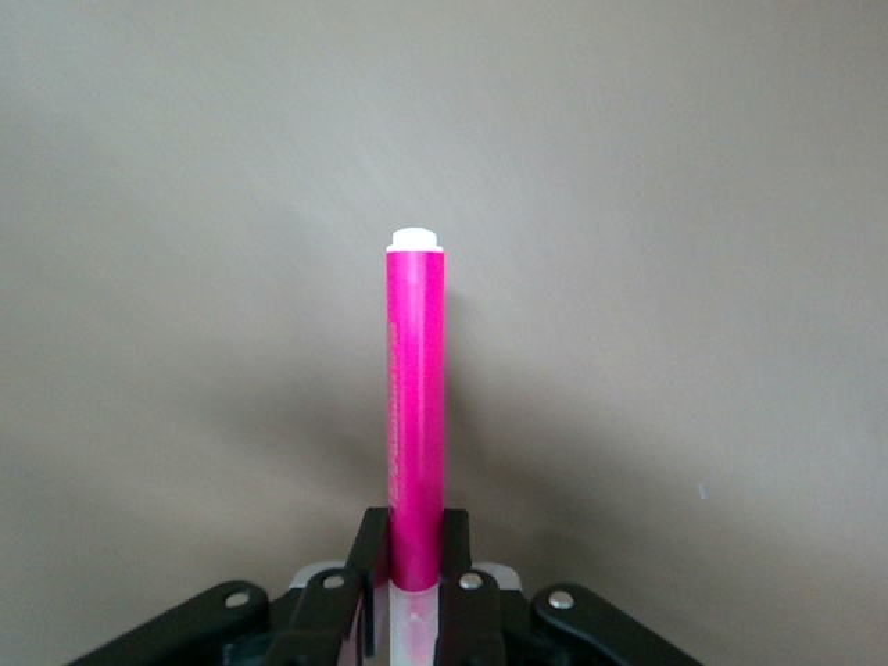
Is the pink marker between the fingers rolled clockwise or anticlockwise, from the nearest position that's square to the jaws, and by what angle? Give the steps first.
Ends: lower x=415, y=591; upper x=415, y=228
Axis, upper to lower (right, down, forward): x=-0.01, y=0.99, z=0.16
Fingers: x=0.01, y=-0.08, z=1.00
Result: 2° clockwise.

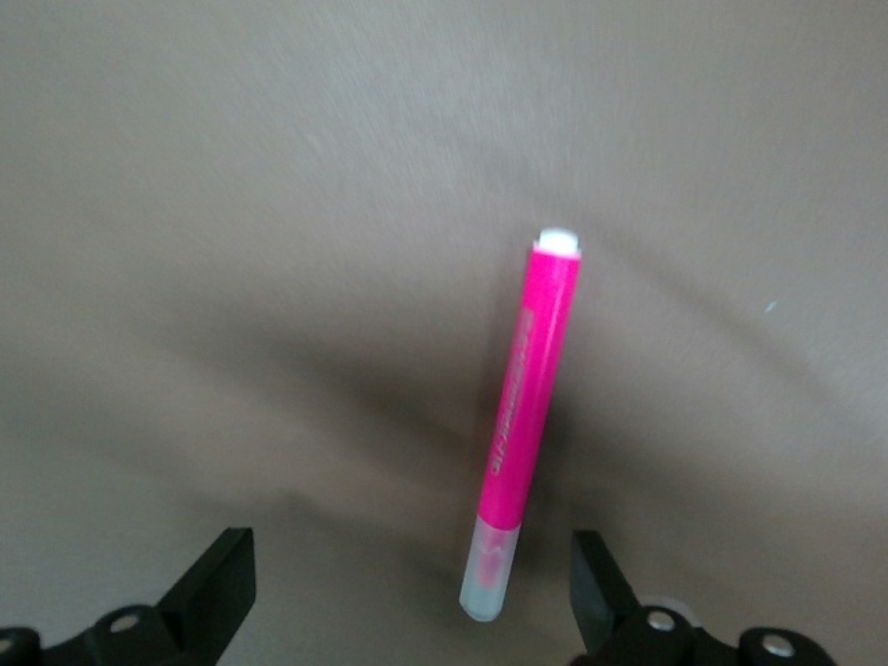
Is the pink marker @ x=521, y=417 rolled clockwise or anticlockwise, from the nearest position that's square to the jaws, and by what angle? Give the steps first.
Ends: lower x=476, y=620; upper x=562, y=229
Axis, upper to lower (right, down, forward): x=-0.17, y=0.96, z=0.23
Fingers: x=0.01, y=-0.08, z=1.00
Result: 11° clockwise.

